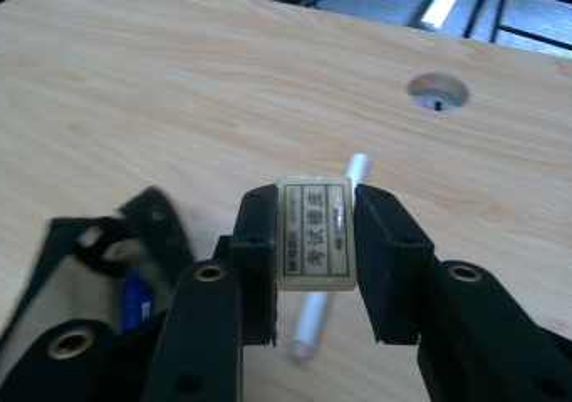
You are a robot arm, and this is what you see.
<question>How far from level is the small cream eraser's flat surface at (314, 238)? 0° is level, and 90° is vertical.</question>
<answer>11 deg</answer>
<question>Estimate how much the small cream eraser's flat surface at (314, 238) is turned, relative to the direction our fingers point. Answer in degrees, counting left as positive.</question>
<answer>1</answer>
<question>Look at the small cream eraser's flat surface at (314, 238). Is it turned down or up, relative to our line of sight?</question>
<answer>Up</answer>
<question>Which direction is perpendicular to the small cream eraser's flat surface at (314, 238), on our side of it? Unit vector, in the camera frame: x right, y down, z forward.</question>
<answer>[0.01, -0.40, -0.91]</answer>
